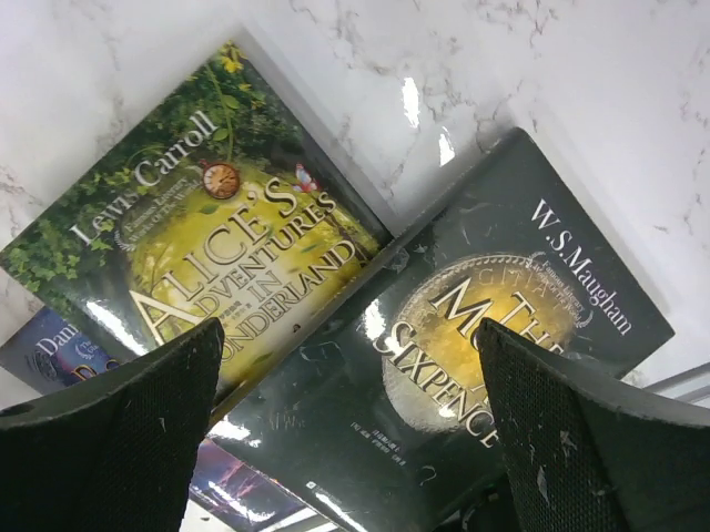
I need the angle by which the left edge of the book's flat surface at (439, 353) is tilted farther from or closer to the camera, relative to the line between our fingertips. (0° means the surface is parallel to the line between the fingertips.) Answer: closer to the camera by 6°
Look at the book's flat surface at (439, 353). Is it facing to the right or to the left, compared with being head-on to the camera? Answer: to the right
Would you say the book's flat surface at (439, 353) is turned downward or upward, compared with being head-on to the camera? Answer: downward
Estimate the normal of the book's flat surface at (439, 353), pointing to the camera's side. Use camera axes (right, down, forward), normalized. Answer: [0.11, 0.31, -0.94]
